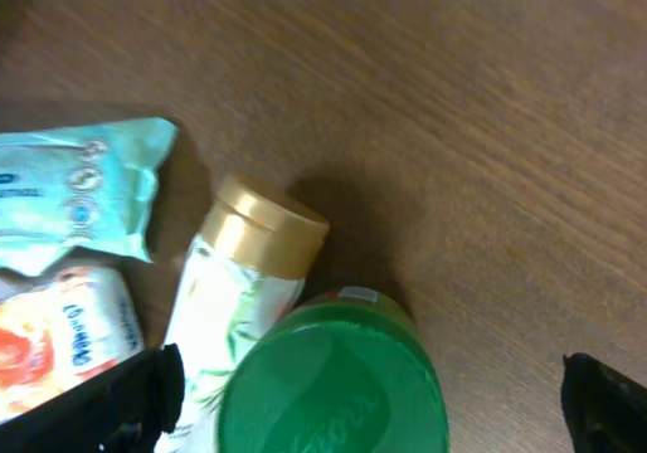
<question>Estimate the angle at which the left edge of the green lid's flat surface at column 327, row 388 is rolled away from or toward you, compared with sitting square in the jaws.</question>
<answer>away by 1°</answer>
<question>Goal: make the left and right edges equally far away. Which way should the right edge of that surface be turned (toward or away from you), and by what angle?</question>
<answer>turn it away from me by 6°</answer>
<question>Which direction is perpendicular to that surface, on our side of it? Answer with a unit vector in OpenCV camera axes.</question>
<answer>[-0.12, -0.05, -0.99]</answer>
